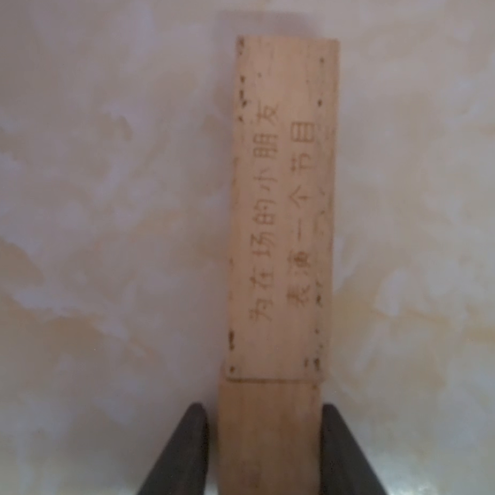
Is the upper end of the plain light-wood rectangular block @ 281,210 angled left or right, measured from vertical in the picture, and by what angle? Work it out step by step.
Ends: upper 285,37; lower 278,381
Result: 1 degree right
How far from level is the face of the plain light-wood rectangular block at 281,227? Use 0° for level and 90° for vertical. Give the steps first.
Normal (right, down, forward): x=-0.04, y=0.07, z=-1.00
Up: x=-0.03, y=0.09, z=-1.00
Result: 1 degree
